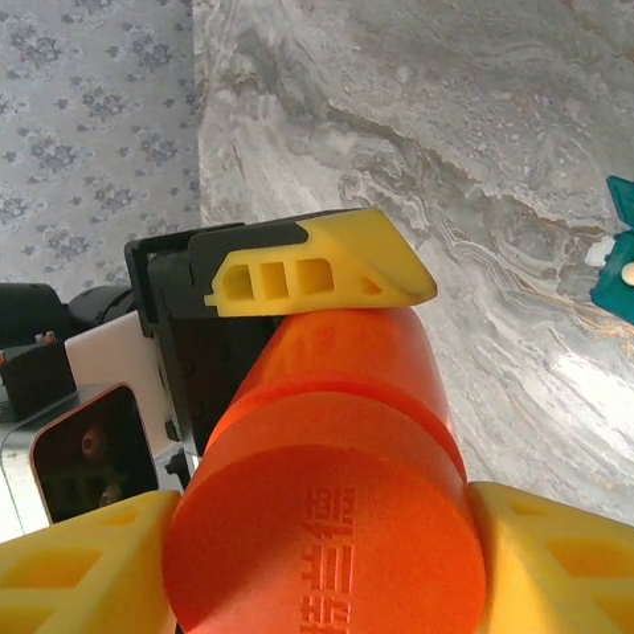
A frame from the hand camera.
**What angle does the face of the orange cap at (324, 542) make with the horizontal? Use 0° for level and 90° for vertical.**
51 deg

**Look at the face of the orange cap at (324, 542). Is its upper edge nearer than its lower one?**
Yep

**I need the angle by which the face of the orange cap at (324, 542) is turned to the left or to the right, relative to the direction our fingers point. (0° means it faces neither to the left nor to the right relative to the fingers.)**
5 deg left

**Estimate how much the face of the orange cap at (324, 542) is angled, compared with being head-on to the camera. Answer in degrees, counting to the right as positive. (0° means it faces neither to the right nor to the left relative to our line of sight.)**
-6

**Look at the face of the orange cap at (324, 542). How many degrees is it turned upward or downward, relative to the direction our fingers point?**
12 deg up

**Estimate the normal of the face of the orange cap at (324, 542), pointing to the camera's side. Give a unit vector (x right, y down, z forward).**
x=-0.09, y=0.22, z=-0.97

